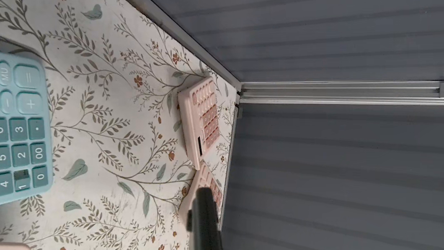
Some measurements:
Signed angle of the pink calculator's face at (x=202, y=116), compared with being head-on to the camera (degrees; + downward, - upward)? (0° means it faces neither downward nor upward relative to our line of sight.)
0
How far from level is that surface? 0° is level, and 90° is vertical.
6 degrees
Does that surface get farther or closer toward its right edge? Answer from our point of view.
farther
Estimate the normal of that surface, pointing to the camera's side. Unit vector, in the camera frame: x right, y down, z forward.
[0.93, 0.02, -0.38]
